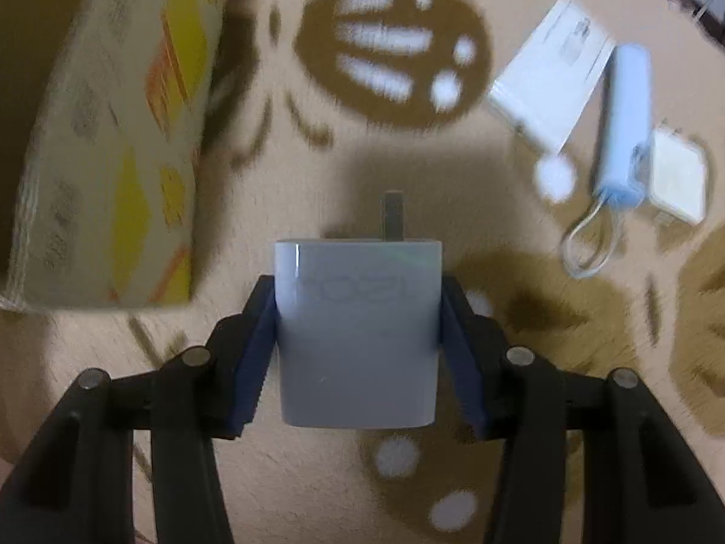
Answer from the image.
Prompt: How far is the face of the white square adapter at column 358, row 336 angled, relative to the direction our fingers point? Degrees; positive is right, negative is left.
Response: -1

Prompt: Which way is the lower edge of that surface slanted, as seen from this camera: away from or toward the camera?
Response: Away

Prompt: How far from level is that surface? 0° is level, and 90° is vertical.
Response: 10°

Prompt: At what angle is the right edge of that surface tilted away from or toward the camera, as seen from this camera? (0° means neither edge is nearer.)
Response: 0°

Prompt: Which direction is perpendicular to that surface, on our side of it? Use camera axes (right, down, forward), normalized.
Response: [0.00, 0.11, -0.99]

